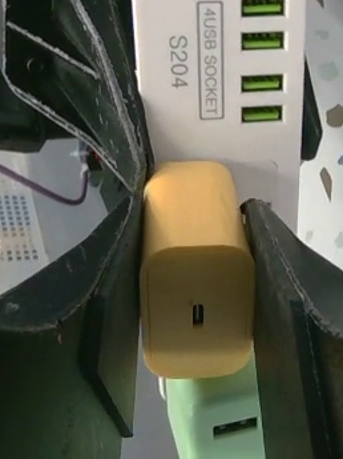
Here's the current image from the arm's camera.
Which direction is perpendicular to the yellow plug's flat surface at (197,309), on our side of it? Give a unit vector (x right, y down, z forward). [0.00, 0.44, -0.90]
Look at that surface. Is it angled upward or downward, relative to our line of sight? Downward.
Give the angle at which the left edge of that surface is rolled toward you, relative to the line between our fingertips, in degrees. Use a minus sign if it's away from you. 3
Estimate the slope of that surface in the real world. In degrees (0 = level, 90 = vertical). 63°.
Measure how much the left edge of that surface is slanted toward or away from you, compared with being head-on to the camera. Toward me by 3°.
